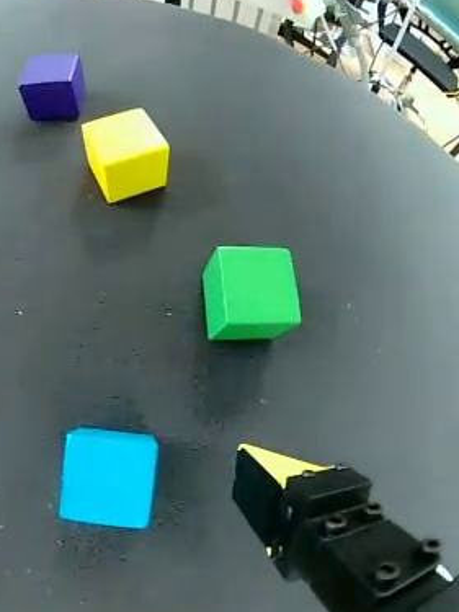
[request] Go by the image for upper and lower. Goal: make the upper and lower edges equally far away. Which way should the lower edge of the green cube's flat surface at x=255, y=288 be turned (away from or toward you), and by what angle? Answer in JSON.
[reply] {"turn": "away", "degrees": 19}
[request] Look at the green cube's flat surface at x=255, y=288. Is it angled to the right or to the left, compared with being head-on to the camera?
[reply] Right.
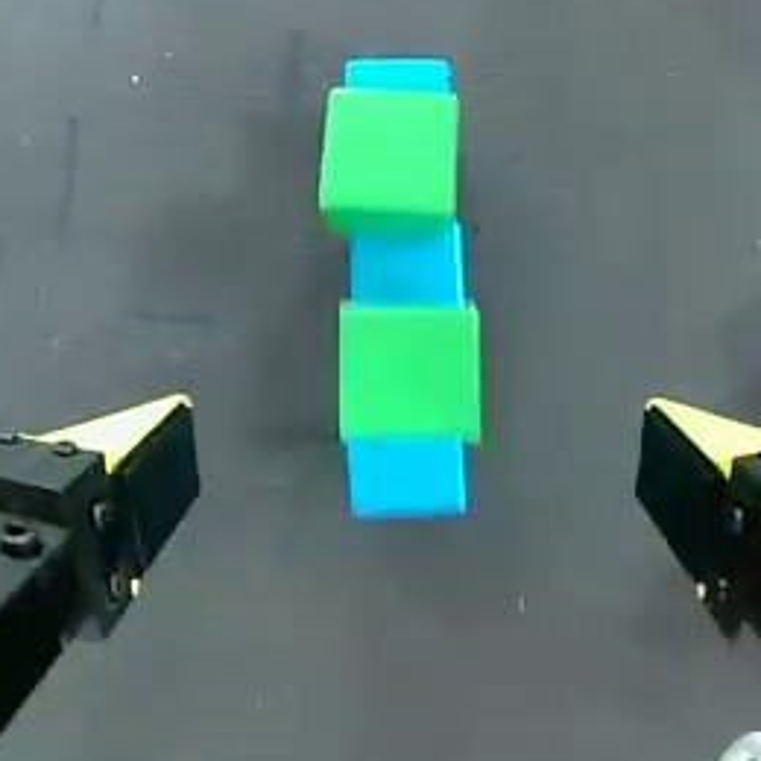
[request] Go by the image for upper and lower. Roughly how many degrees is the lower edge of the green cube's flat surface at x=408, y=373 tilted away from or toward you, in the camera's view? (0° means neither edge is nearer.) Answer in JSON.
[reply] {"direction": "none", "degrees": 0}
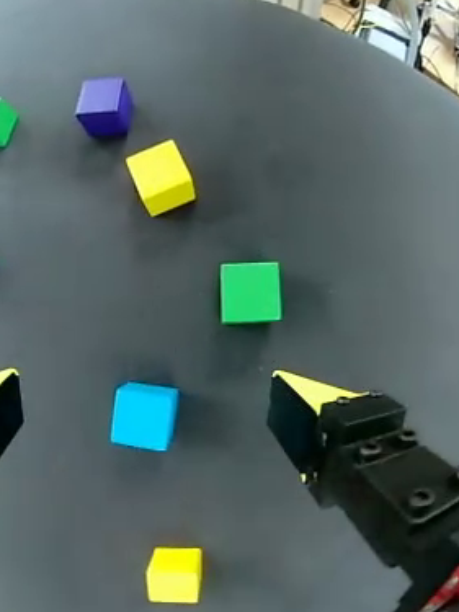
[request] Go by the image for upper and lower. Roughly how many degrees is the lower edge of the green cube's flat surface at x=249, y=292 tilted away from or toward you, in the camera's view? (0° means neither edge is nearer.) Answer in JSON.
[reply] {"direction": "toward", "degrees": 6}
